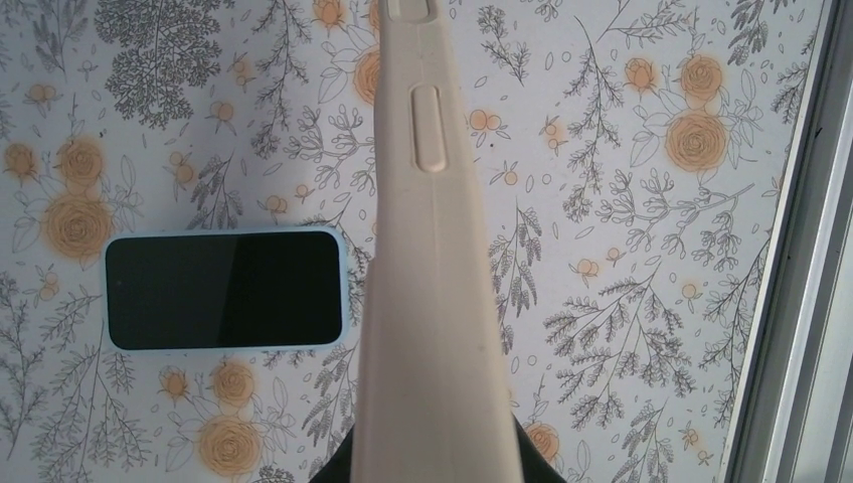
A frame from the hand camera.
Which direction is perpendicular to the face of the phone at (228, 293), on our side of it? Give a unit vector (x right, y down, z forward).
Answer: (0.00, 0.02, -1.00)
